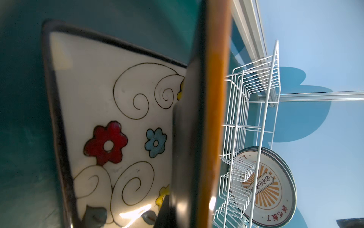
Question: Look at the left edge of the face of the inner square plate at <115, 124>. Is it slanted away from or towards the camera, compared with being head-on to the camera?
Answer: towards

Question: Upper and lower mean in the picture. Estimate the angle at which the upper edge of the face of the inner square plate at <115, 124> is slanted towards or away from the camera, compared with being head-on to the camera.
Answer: towards by 6 deg

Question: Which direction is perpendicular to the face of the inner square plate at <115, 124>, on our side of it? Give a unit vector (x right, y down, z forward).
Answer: [0.80, 0.05, -0.60]

